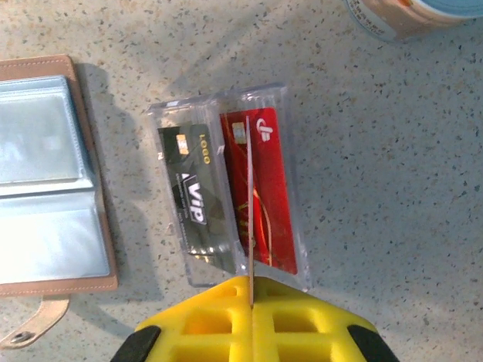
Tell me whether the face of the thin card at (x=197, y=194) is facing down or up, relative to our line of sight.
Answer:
down
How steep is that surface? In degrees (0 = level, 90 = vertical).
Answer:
44 deg
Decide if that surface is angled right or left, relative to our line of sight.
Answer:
left
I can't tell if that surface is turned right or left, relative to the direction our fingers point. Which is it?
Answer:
left
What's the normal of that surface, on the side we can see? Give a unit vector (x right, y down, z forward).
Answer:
[-0.71, 0.29, -0.64]
